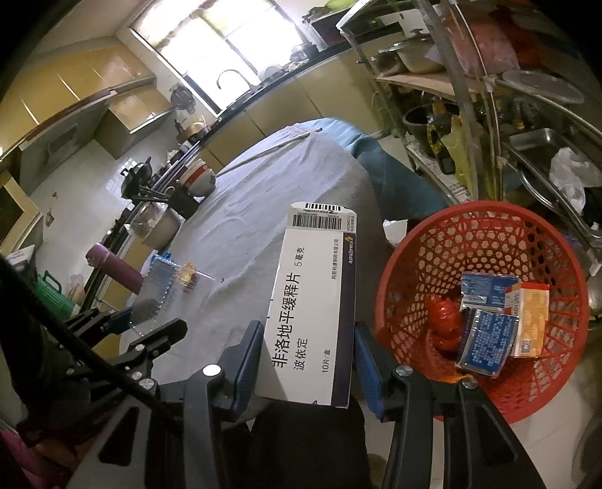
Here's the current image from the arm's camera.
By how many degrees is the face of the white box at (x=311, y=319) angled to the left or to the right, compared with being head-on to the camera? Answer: 2 degrees left
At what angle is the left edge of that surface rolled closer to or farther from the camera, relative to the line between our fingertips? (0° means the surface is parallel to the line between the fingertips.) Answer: 4 degrees farther
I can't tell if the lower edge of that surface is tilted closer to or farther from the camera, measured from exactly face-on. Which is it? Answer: Closer
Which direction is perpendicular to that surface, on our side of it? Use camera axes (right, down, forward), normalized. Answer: (-0.08, -0.58, -0.81)
